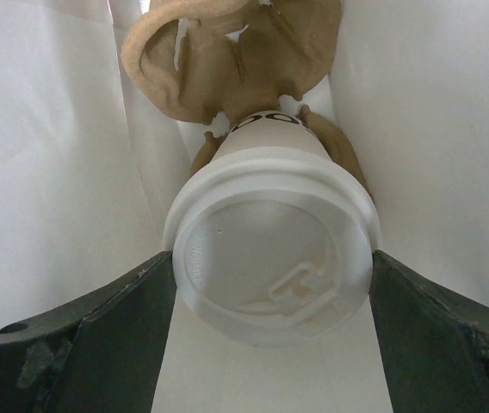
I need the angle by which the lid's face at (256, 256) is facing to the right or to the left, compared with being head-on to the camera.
Left by 4 degrees
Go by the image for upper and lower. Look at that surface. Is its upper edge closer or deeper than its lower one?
Closer
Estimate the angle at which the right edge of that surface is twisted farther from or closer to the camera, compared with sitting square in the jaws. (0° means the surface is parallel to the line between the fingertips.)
Closer by 1 degree
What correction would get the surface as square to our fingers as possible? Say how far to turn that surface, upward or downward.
Turn it down by 29 degrees
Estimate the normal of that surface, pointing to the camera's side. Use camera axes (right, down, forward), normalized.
[-0.10, 0.34, -0.93]
